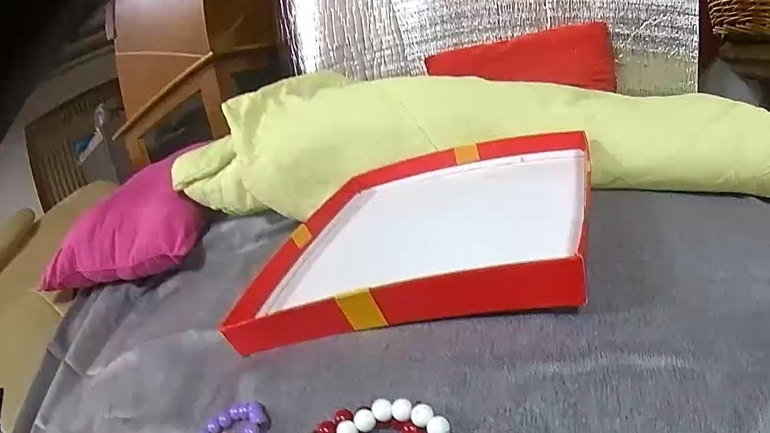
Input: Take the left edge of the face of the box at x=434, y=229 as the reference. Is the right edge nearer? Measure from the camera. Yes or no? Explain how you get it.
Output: Normal (right, down, forward): (-0.37, -0.86, -0.35)
Result: Yes
